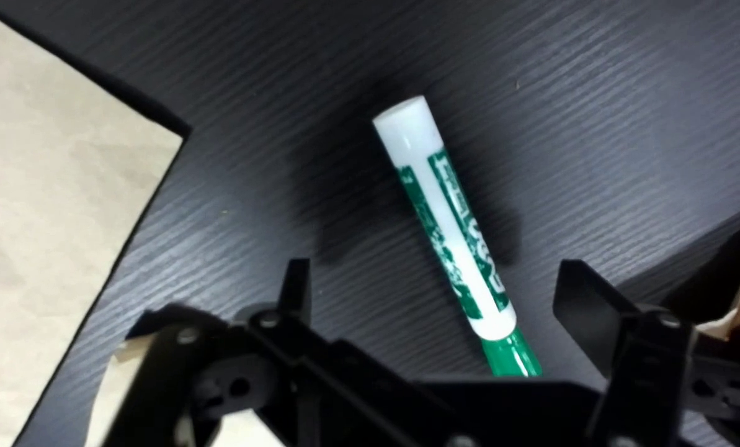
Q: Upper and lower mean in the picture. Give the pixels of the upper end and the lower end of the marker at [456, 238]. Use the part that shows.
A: [395, 105] and [521, 382]
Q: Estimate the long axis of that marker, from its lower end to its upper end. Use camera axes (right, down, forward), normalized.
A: (-0.43, -0.85, -0.30)
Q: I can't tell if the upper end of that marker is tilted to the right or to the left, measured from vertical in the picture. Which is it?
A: to the left
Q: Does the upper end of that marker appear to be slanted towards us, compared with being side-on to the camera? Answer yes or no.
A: yes
